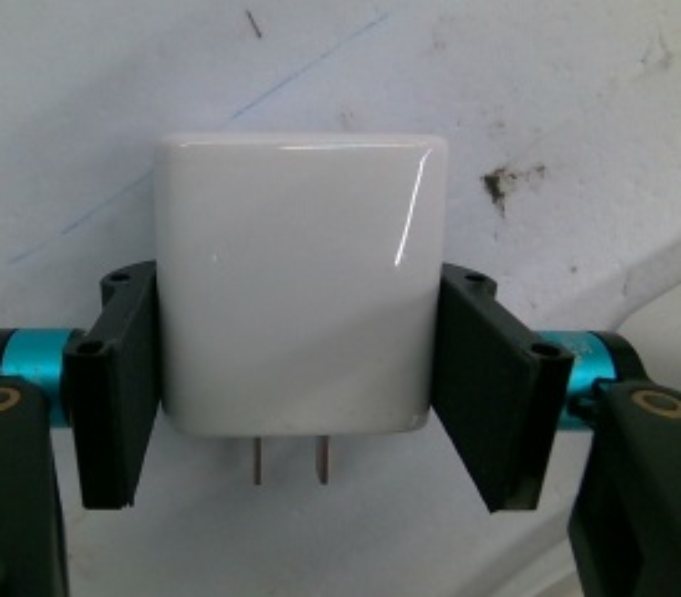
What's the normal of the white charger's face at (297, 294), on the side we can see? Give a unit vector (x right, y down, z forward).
(0.18, 0.20, -0.96)
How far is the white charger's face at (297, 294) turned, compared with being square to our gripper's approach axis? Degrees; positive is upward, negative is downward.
6
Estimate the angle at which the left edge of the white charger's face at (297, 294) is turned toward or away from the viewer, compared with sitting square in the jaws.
0 degrees
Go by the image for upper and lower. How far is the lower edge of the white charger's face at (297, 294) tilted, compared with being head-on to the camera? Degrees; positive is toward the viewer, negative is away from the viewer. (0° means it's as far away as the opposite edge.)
-11
